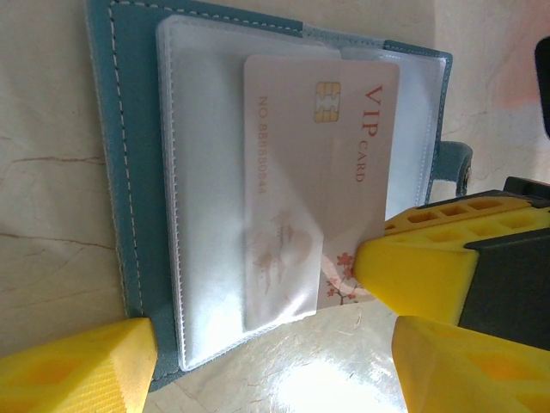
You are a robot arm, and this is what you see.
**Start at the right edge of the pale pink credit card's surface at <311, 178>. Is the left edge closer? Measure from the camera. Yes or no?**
Yes

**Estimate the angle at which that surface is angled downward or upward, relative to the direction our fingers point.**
4° upward

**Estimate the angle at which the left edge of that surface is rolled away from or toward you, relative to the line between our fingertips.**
30° toward me

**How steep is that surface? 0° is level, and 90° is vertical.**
10°

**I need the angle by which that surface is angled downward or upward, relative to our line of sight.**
18° downward

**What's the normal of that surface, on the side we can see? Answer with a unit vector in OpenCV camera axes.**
(0.52, 0.32, -0.79)

